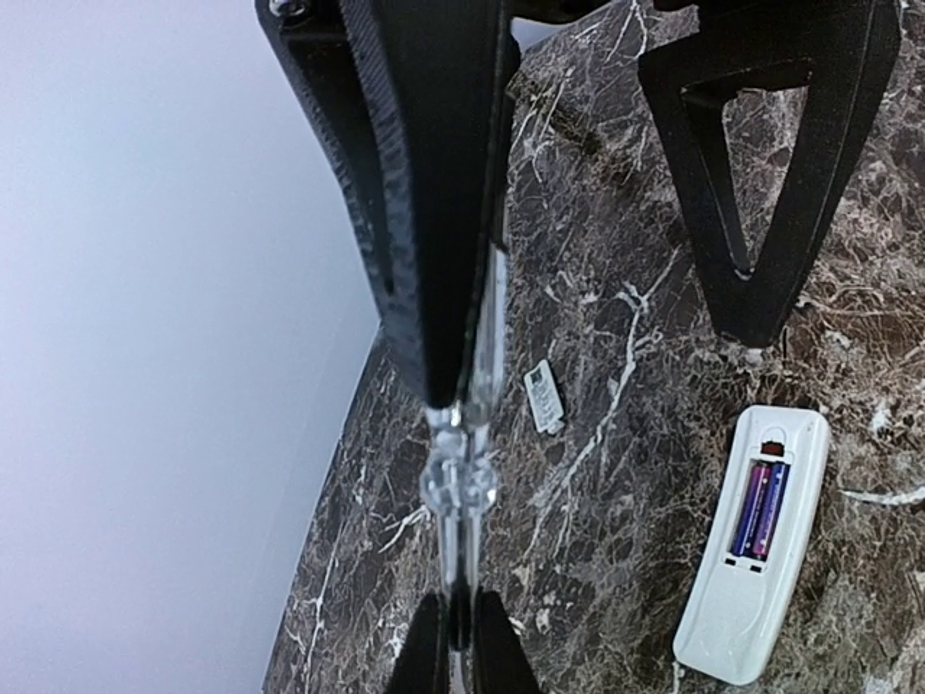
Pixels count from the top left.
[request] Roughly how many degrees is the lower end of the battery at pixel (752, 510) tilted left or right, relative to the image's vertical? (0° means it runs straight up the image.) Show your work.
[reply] Ends: lower (739, 556); upper (762, 462)
Result: Left by 14°
